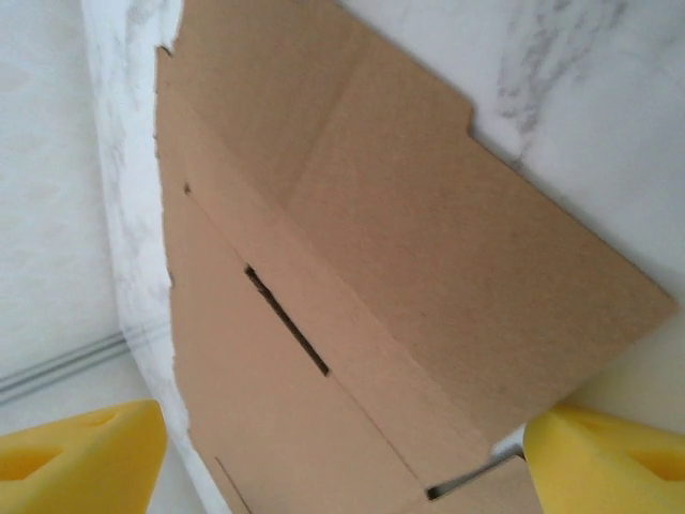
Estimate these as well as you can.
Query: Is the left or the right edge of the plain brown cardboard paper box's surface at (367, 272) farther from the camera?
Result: Left
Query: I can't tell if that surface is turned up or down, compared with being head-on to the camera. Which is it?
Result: Down
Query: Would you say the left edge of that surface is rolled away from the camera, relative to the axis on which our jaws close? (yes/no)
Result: Yes
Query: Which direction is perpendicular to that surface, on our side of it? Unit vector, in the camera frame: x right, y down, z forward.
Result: (-0.77, 0.32, -0.56)
